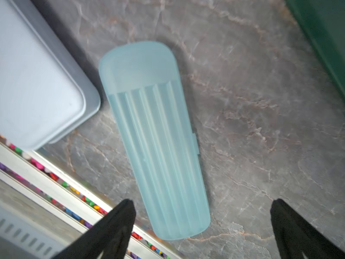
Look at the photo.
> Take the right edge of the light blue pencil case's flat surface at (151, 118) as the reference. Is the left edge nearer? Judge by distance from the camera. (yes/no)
No
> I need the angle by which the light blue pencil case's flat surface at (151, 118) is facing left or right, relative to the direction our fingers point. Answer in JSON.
{"direction": "right", "degrees": 7}
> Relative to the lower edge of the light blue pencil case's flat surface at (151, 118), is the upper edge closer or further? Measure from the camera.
Closer
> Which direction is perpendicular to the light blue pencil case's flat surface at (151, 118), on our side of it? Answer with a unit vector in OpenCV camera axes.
x=-0.07, y=0.28, z=-0.96
